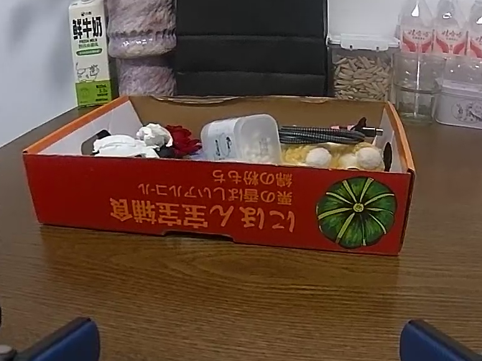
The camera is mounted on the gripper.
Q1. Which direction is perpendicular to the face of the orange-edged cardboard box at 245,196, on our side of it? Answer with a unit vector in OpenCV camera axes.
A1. (-0.21, 0.43, -0.88)

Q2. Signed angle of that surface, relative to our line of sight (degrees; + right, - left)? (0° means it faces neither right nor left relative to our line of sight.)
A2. -13

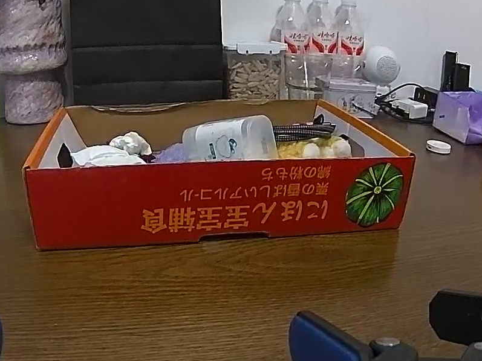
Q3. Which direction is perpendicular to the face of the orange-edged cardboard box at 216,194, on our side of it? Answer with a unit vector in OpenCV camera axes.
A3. (0.23, 0.42, -0.88)

